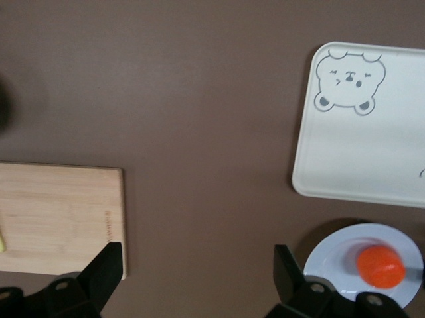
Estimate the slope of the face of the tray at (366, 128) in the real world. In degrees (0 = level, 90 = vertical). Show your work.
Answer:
Normal (right, down, forward): (-0.05, 0.23, -0.97)
Up: (-0.05, 0.23, -0.97)
Result: 0°.
